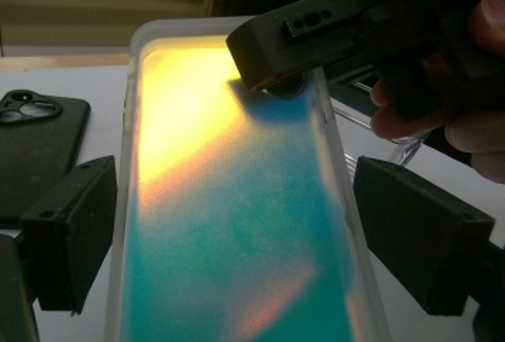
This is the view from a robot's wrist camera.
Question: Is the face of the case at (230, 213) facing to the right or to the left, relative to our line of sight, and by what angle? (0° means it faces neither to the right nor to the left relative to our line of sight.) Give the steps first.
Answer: Normal (right, down, forward): (0.11, -0.36, -0.93)
Result: Right by 3°.

